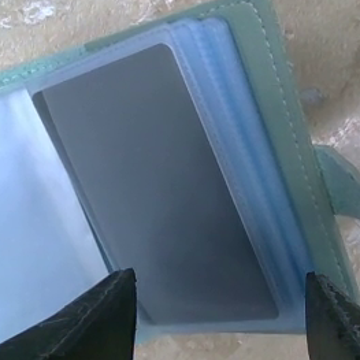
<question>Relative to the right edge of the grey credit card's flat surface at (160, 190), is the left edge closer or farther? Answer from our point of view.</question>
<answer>farther</answer>
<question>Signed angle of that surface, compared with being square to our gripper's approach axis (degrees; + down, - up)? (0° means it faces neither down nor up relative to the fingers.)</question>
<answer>-20</answer>
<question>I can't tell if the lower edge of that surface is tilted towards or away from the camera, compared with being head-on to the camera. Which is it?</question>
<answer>away from the camera</answer>
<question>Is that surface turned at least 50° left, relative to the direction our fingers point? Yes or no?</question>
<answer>no</answer>
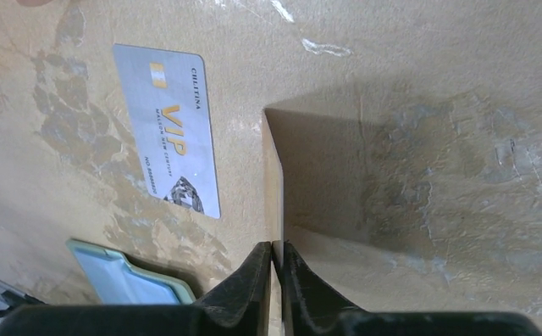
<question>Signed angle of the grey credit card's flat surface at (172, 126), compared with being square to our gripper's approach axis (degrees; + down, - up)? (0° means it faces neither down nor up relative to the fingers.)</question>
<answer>-15</answer>
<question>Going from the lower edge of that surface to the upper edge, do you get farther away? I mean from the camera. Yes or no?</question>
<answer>no</answer>
